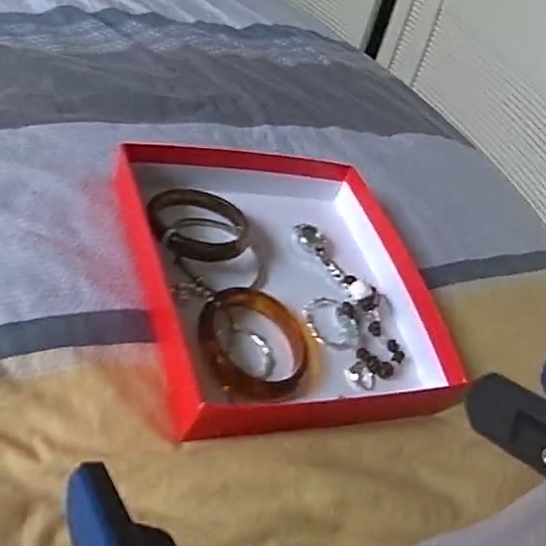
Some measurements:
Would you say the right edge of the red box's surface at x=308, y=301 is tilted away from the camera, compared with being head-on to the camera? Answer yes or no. yes
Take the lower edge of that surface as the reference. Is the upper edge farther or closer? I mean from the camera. farther
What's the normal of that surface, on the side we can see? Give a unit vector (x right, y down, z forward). x=0.41, y=-0.65, z=-0.64
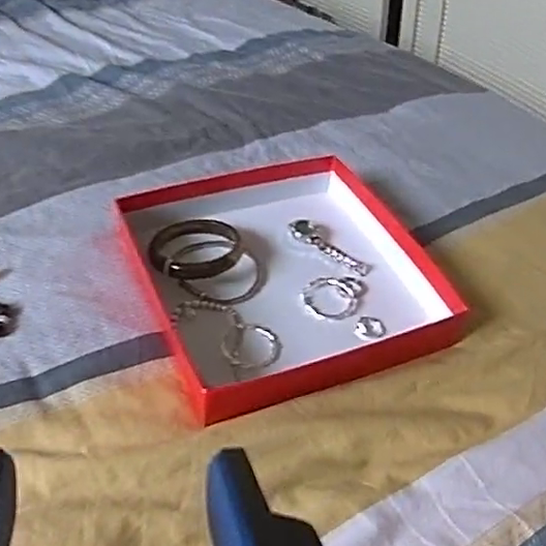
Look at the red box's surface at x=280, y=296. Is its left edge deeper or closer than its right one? closer
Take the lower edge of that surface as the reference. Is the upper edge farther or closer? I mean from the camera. farther
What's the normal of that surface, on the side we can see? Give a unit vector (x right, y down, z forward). x=0.11, y=-0.72, z=-0.68
